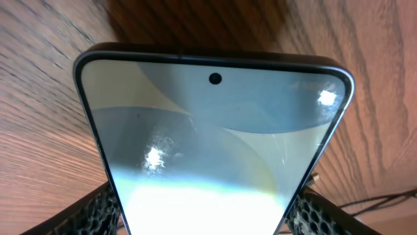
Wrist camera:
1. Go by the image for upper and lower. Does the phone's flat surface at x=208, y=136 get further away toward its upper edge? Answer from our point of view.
no
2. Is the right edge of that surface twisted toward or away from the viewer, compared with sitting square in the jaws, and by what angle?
1 degree toward
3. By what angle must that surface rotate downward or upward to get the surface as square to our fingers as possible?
turn it 7 degrees up
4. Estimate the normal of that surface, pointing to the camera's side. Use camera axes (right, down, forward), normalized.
[-0.02, 0.55, -0.84]
